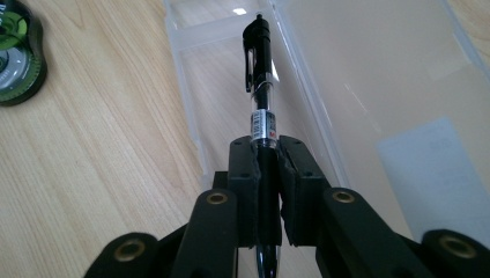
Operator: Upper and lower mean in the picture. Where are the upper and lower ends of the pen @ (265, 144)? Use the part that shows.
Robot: (255, 14) and (275, 277)
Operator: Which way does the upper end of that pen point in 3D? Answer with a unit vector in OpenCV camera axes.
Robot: [-0.05, -0.95, 0.30]
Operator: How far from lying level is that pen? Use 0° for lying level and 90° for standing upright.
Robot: 3 degrees
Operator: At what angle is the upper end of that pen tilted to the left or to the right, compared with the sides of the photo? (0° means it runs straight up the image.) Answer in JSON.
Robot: {"direction": "left", "degrees": 4}
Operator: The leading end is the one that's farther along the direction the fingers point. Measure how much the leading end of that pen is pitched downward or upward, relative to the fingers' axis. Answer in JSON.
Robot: {"direction": "up", "degrees": 55}
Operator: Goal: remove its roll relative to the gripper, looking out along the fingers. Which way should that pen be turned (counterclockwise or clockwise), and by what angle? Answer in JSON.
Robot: {"turn": "CW", "degrees": 4}
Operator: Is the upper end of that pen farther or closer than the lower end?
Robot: Farther
